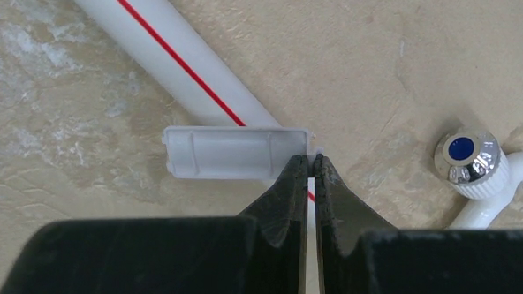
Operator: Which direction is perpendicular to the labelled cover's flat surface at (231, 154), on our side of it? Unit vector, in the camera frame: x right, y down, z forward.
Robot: [-0.12, 0.39, -0.91]
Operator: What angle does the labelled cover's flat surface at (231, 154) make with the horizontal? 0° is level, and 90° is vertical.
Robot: 22°.
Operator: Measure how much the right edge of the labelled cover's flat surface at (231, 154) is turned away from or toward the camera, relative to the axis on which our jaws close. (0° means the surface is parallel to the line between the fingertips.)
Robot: 1° away.
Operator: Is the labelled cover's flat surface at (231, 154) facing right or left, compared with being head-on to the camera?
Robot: Left.
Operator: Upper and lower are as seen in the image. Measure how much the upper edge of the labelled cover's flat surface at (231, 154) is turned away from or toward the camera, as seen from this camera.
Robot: 24° toward.
